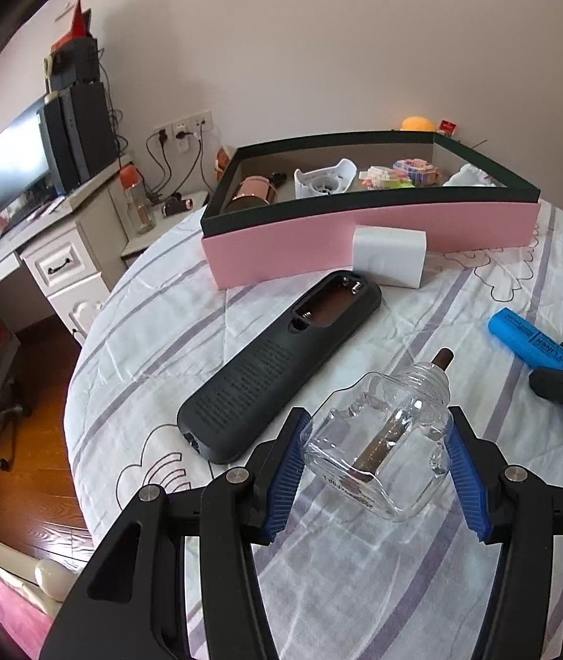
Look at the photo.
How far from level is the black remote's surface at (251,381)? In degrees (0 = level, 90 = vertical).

2 deg.

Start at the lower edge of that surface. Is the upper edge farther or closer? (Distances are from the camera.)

Farther.

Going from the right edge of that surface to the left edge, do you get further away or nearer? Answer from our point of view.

Further away.

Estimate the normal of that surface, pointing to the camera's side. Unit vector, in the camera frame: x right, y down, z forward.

(-0.18, -0.66, -0.73)

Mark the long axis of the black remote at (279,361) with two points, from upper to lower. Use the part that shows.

(368,276) and (195,449)

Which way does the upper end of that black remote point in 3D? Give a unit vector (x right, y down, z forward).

(0.68, -0.61, 0.41)

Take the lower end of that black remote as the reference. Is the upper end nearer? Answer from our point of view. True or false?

False.

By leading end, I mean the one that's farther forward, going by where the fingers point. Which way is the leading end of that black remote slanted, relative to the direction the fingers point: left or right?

Right.

